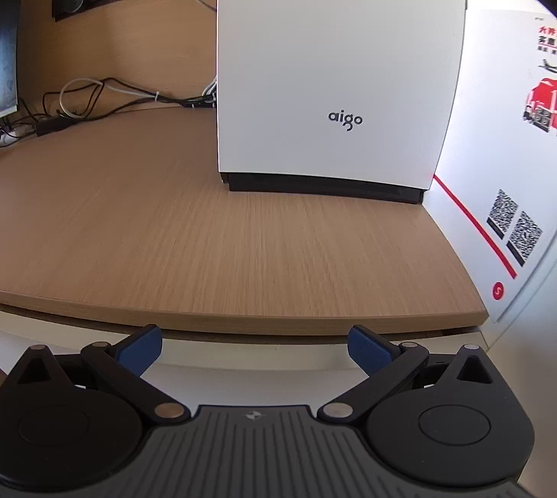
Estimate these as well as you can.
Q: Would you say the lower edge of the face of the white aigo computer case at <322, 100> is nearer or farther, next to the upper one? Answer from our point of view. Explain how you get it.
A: Normal (right, down, forward): (0.04, 0.61, -0.79)
Result: farther
